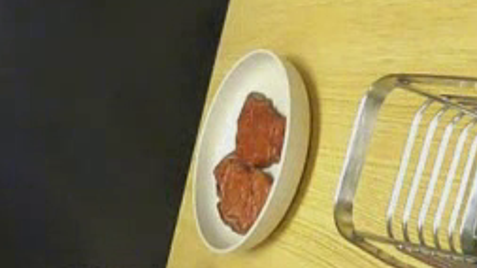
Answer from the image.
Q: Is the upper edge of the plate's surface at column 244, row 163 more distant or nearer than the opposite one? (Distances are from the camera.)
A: more distant
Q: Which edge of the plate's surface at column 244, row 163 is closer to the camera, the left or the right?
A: right
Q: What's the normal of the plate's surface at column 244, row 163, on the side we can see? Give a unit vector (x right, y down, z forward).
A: x=-0.89, y=-0.22, z=-0.40
